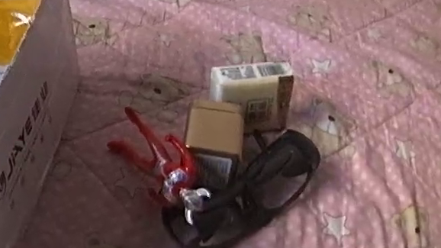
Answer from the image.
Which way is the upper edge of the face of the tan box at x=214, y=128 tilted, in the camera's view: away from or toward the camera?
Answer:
away
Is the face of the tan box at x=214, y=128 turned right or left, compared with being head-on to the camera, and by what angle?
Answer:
right by 8°
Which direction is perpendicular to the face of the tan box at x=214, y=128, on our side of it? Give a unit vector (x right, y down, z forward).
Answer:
(0.10, -0.71, -0.70)
